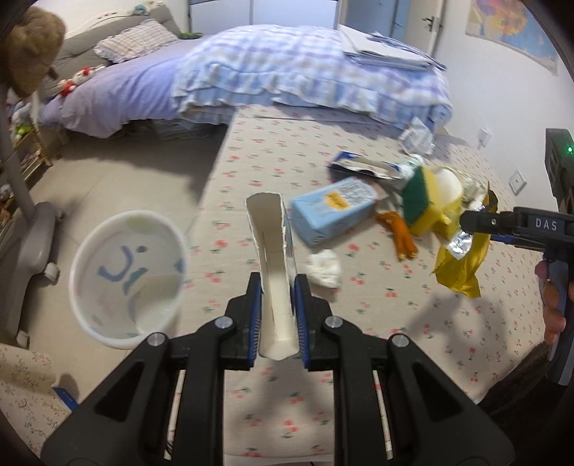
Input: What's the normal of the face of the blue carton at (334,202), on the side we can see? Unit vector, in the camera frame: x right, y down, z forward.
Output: (0.11, -0.55, -0.83)
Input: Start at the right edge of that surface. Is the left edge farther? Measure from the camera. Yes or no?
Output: no
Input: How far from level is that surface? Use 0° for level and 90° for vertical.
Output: 2°
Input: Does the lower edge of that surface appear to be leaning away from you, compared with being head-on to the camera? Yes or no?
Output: no
